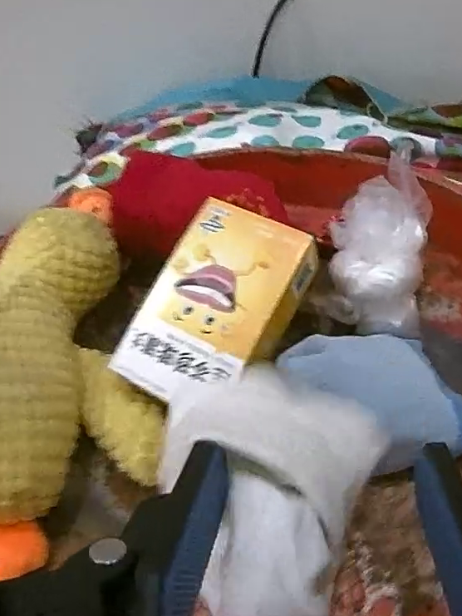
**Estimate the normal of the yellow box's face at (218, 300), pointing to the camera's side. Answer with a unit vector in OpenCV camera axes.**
[-0.21, -0.35, -0.91]

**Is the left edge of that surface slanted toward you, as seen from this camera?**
no

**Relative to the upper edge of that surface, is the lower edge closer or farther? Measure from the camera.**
closer

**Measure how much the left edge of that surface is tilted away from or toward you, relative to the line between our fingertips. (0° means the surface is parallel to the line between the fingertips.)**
4 deg away

